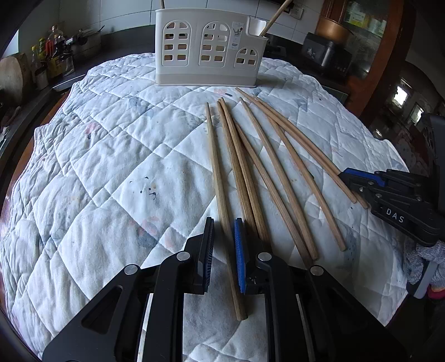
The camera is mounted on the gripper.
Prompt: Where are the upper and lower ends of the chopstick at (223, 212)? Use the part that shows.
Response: (207, 102) and (241, 320)

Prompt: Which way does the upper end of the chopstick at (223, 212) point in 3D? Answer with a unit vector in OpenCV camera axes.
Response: (-0.14, -0.82, 0.56)

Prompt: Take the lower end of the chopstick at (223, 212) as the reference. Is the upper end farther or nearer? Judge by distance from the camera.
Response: Farther.

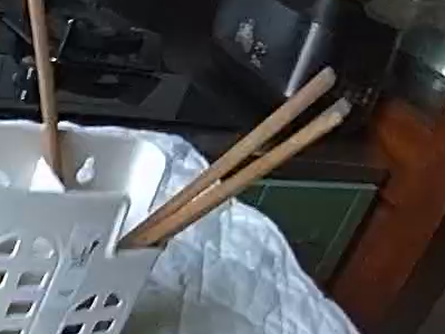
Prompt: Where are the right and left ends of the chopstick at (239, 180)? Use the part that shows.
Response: (351, 105) and (124, 253)

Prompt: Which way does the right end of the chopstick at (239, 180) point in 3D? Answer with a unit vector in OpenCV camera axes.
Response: (0.79, -0.50, -0.36)

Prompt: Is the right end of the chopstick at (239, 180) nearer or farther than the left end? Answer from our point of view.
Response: Nearer.

